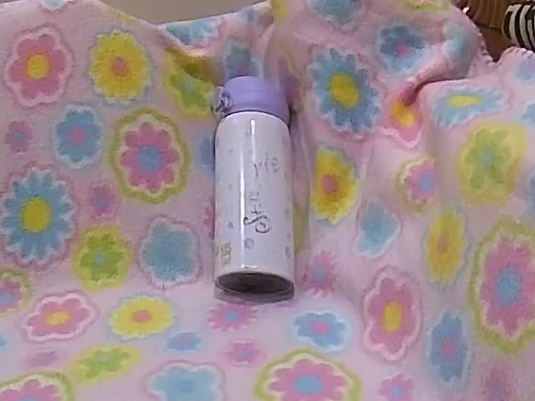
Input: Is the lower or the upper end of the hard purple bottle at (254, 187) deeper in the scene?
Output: The upper end
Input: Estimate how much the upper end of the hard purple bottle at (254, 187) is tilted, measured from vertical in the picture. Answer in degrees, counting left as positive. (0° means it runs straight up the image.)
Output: 1
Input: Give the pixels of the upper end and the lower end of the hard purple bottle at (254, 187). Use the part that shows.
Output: (251, 75) and (254, 300)
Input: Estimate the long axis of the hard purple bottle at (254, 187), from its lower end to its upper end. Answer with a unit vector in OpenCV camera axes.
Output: [0.01, -0.90, 0.44]
